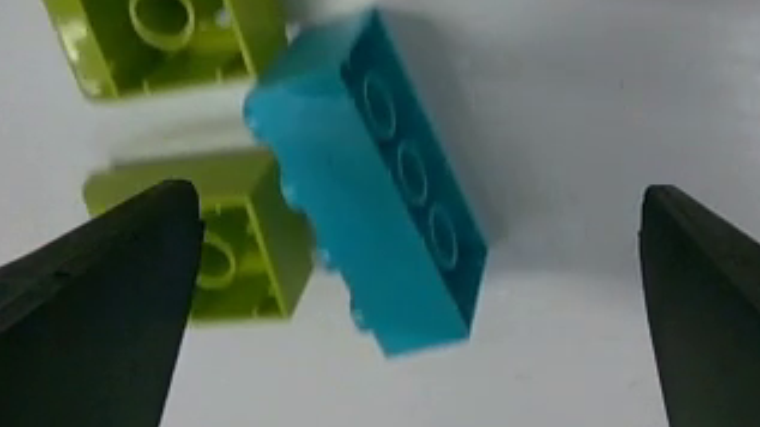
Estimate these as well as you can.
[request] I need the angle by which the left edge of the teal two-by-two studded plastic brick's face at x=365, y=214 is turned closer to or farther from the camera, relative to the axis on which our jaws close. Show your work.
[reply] Normal (right, down, forward): (-0.21, 0.54, -0.82)
Line between the fingertips: (1.00, 0.01, -0.08)
Result: farther by 8°
